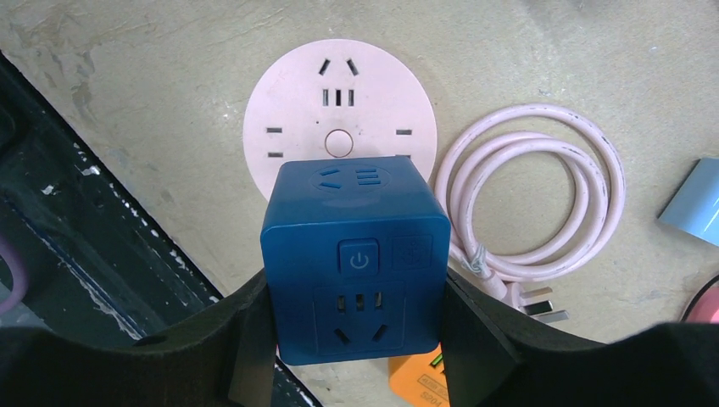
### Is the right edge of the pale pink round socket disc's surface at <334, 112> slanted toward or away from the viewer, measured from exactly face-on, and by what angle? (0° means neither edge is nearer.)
toward by 7°

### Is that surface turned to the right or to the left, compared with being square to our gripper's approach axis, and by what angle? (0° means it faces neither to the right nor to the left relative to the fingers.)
left by 3°

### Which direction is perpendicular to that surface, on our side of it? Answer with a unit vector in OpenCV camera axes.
[-0.06, 0.27, -0.96]

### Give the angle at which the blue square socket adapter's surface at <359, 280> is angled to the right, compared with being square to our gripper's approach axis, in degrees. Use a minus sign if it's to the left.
5

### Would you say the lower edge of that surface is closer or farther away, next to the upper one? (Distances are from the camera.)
farther away

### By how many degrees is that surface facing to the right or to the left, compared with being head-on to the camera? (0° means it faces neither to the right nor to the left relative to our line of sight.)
right by 5°

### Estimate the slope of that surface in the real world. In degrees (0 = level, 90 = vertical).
9°

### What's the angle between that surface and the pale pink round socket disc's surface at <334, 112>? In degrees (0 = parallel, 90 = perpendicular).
9°

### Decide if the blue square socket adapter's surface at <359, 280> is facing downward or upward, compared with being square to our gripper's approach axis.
up

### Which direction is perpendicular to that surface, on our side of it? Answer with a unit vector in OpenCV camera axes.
[0.07, 0.35, -0.94]

